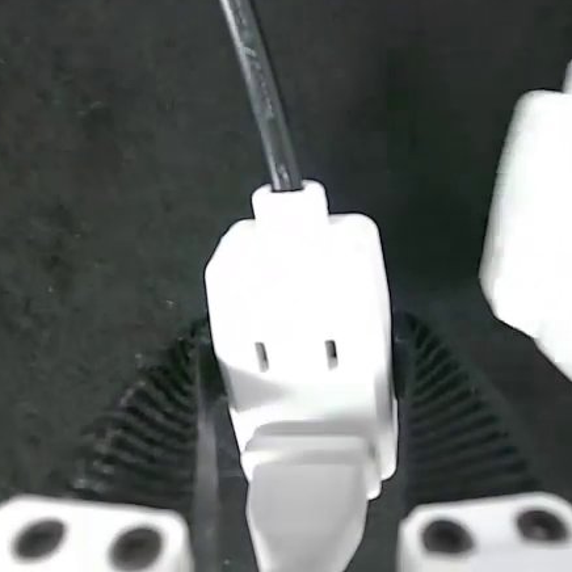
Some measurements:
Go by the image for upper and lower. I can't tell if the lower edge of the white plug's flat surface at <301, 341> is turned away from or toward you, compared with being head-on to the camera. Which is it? away
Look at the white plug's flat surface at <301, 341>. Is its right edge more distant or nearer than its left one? nearer
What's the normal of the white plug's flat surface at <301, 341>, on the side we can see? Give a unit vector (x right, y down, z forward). [-0.20, 0.42, -0.88]
